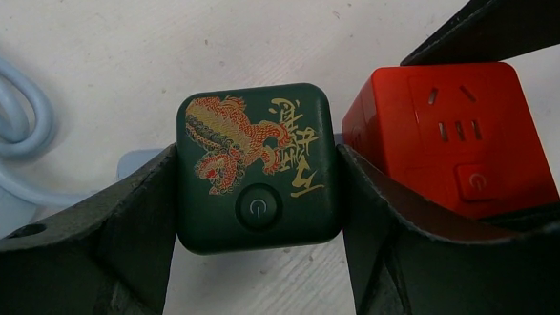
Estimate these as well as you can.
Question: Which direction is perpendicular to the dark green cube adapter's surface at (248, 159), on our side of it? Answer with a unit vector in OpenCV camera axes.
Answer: (-0.01, -0.10, -0.99)

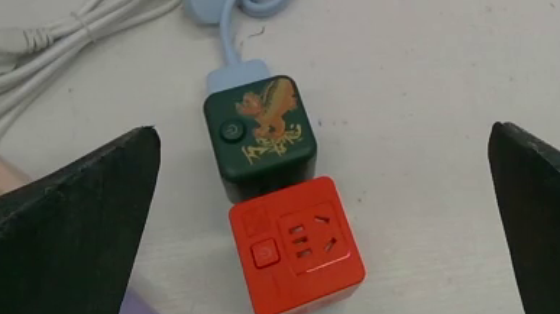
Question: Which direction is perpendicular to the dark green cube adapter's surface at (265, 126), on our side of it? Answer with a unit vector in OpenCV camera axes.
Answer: (-0.02, -0.33, -0.94)

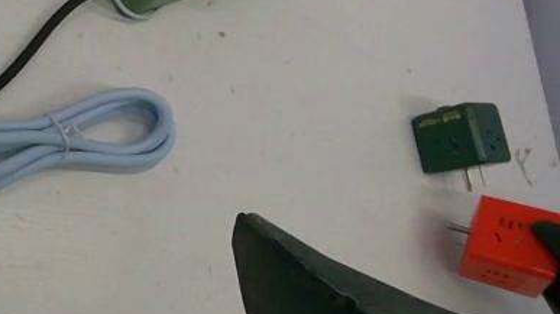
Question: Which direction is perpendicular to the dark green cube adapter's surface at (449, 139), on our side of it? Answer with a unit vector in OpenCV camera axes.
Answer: (-0.63, 0.19, -0.76)

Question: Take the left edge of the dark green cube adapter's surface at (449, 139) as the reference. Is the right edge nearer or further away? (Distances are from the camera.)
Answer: Nearer

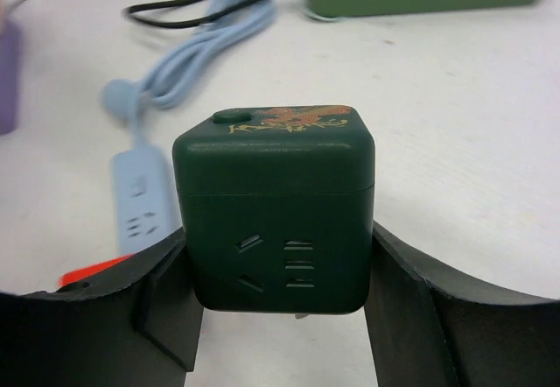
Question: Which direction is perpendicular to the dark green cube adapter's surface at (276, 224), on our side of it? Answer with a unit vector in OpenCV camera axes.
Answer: (-0.14, 0.38, -0.91)

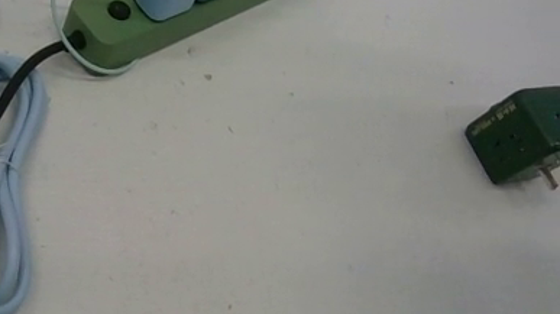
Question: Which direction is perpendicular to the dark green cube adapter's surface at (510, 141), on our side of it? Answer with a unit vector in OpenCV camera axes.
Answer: (-0.77, 0.14, -0.62)

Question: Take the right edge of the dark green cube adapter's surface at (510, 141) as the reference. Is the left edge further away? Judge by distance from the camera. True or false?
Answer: True

